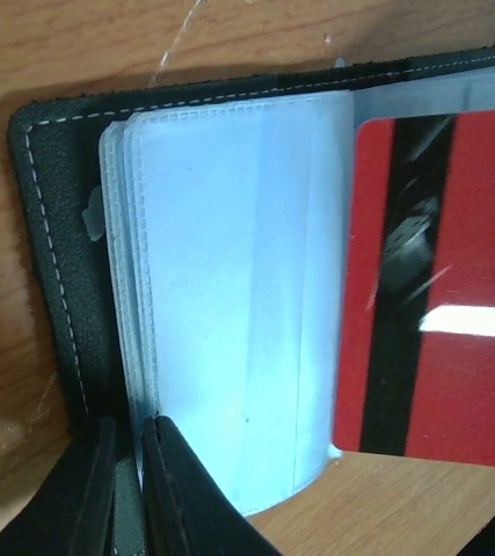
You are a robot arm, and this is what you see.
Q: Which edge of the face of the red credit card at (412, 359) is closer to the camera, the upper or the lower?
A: Upper.
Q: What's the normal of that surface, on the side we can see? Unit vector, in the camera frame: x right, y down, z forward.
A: [-0.19, 0.24, -0.95]
